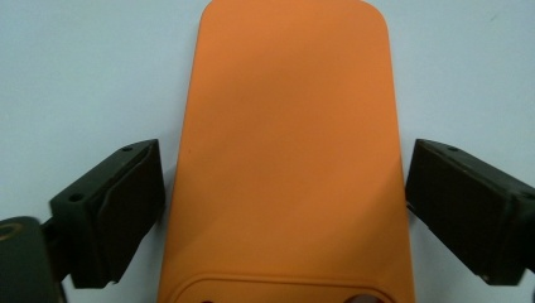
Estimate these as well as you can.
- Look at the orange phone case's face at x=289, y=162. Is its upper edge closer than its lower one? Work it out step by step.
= Normal (right, down, forward): [0.01, -0.30, -0.96]
Result: No
